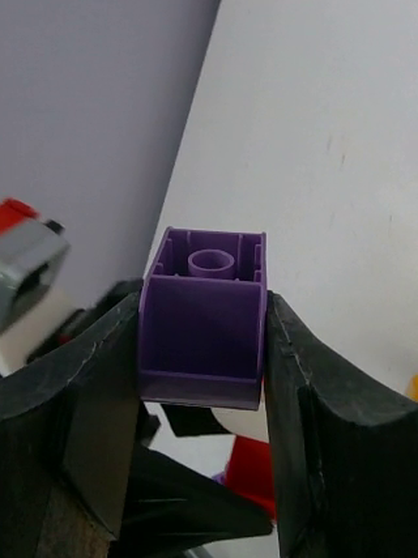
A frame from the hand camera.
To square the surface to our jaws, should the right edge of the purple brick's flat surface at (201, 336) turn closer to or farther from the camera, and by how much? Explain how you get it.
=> Normal (right, down, forward): x=-0.08, y=-0.13, z=-0.99
Line between the fingertips: x=1.00, y=0.00, z=-0.04
Result: turn it 2 deg farther from the camera
